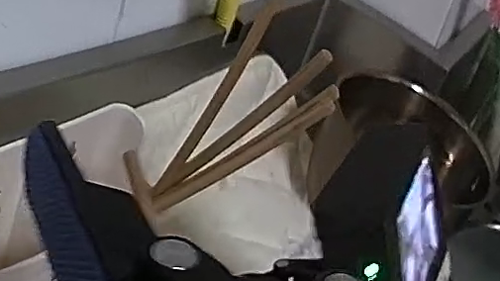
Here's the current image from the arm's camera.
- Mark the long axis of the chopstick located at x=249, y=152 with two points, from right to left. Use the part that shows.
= x=340, y=94 and x=155, y=204
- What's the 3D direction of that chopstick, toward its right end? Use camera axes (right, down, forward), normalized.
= (0.80, -0.45, -0.39)
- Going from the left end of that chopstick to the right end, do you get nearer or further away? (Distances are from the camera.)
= Nearer
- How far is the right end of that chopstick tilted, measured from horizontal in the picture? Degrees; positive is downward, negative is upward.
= -31
